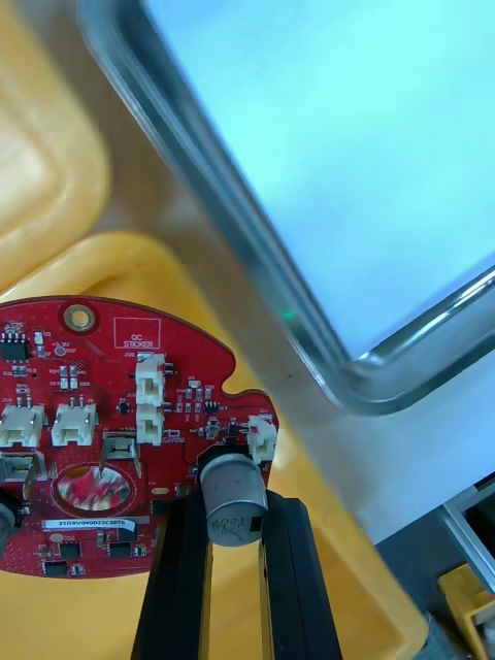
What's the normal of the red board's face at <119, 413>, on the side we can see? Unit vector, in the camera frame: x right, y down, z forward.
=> (0.14, 0.39, -0.91)
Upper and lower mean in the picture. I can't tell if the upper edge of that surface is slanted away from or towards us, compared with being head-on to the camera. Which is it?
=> towards us
